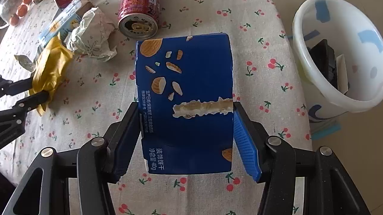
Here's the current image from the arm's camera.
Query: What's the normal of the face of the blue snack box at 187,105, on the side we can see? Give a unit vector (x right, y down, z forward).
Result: [-0.04, 0.15, -0.99]
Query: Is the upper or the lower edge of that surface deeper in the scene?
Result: the lower edge
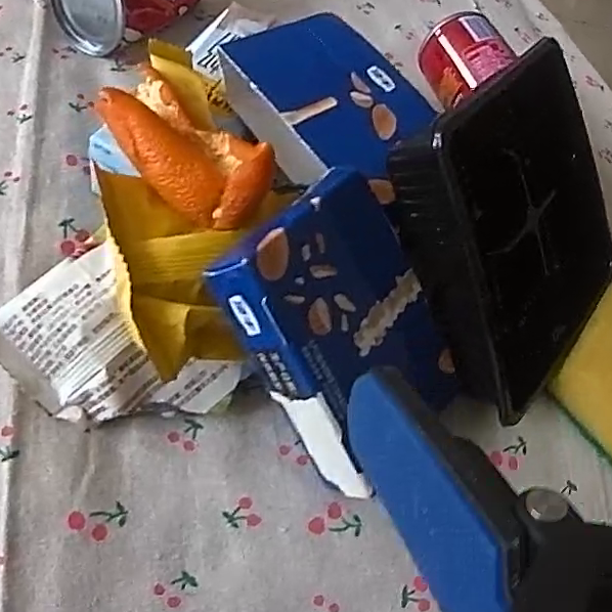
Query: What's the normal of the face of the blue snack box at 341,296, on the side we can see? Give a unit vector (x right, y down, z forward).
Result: [0.64, -0.08, -0.77]
